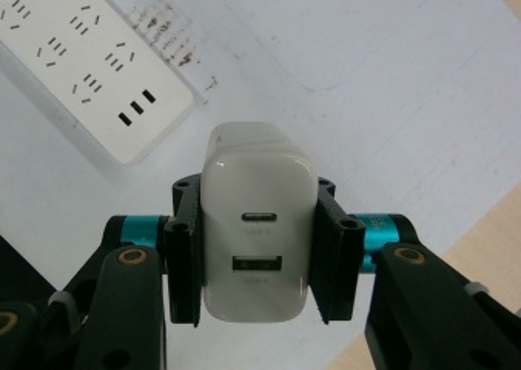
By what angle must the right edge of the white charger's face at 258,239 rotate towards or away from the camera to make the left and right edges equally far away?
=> Turn it 8° towards the camera
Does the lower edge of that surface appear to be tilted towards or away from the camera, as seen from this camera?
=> Away
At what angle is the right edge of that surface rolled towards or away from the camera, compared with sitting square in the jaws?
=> 0°
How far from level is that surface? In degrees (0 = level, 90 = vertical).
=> 10°
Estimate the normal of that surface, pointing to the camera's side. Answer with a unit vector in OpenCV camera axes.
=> (0.14, 0.22, -0.97)
